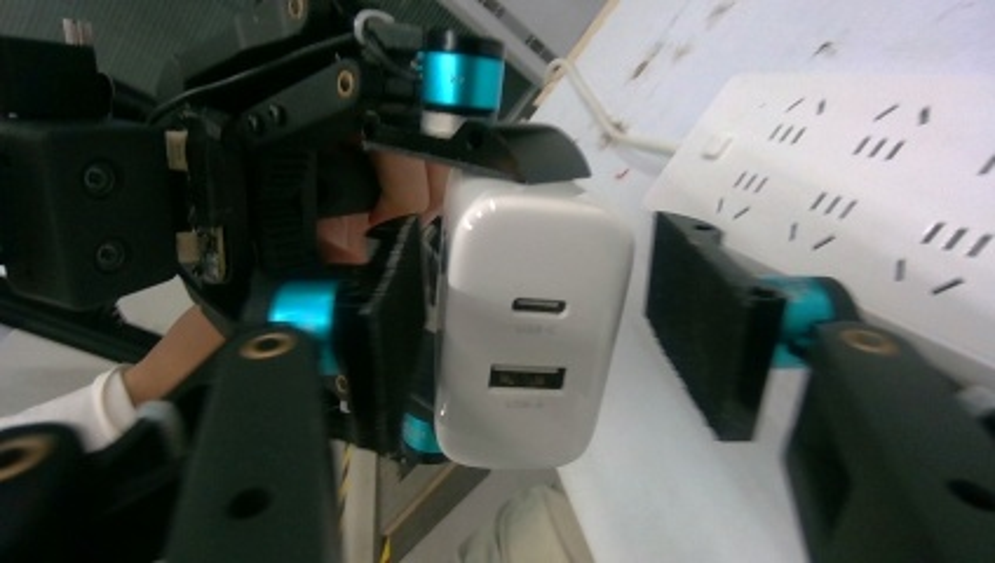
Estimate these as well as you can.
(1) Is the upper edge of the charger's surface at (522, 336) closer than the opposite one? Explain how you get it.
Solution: Normal (right, down, forward): (0.03, 0.36, -0.93)
Result: Yes.
